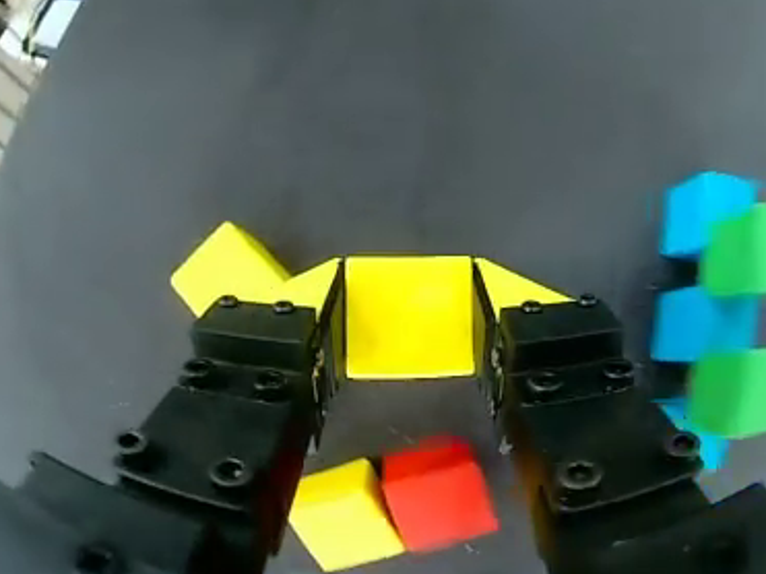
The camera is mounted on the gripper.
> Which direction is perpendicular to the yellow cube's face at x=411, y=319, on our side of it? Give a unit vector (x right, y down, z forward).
[-0.07, -0.11, -0.99]
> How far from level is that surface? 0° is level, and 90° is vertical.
4°
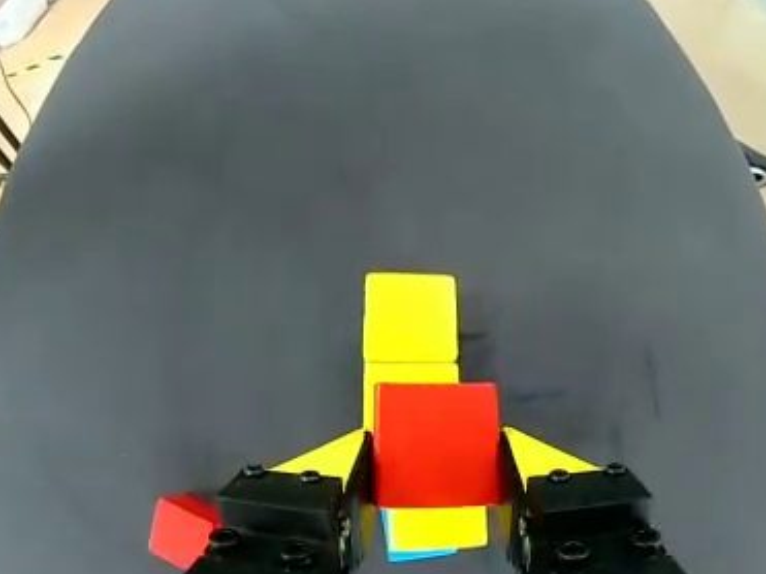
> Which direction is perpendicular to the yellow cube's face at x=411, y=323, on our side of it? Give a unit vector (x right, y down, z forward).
[-0.02, -0.38, -0.93]
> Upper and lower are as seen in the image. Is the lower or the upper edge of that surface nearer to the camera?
lower
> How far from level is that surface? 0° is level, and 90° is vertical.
1°
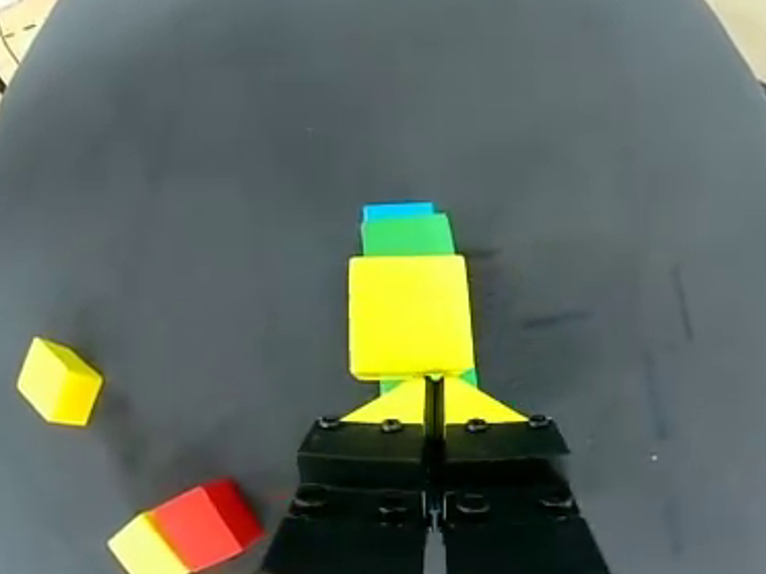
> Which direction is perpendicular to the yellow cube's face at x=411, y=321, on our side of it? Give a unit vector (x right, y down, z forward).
[-0.14, -0.21, -0.97]
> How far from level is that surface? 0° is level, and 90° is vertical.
8°
